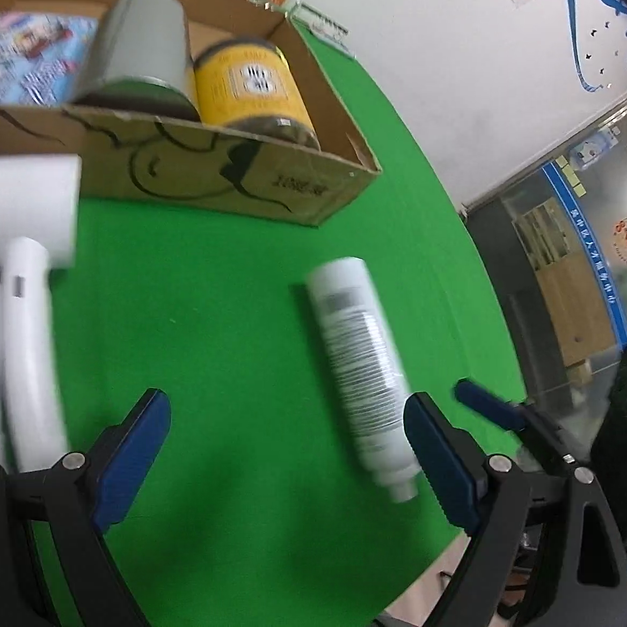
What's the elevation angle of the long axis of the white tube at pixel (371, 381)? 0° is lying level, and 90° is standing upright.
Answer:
5°
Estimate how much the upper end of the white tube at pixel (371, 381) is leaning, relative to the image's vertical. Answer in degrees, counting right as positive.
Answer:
-14
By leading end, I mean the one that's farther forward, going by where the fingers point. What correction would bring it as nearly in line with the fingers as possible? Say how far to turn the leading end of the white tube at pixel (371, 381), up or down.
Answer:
turn it down by 63°
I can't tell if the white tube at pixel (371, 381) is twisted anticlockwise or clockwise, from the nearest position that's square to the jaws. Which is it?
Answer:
anticlockwise
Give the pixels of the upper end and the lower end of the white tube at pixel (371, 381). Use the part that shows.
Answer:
(337, 260) and (399, 502)
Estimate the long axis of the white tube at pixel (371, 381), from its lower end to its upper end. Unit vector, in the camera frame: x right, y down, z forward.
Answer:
x=-0.26, y=-0.96, z=0.12
